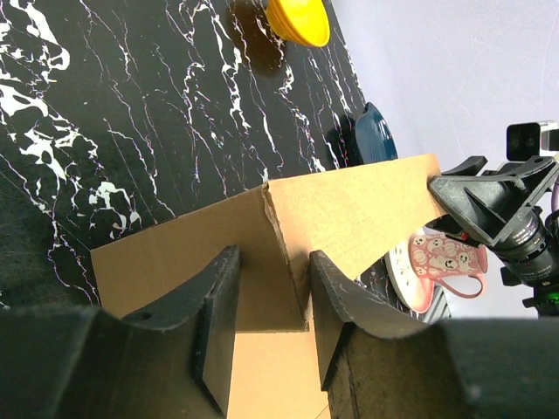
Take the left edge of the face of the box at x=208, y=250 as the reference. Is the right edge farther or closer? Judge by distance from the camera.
Closer.
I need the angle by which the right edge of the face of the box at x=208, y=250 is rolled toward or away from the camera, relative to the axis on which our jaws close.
Toward by 38 degrees.
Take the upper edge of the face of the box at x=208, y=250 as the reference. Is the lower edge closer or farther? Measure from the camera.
Farther.
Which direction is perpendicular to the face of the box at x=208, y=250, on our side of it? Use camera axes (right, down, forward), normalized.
[-0.62, 0.09, -0.78]
